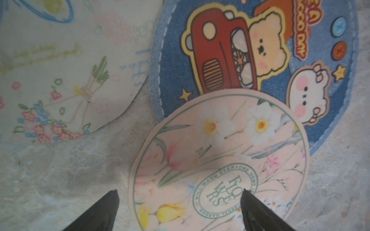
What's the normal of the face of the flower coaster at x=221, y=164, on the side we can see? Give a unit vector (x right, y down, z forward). [0.17, 0.22, -0.96]
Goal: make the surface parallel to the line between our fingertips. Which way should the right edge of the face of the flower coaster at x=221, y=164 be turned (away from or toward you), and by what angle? Turn it toward me by 8 degrees
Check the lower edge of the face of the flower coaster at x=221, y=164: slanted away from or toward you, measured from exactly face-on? Away
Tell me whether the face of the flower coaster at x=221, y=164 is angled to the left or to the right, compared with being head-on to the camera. Right
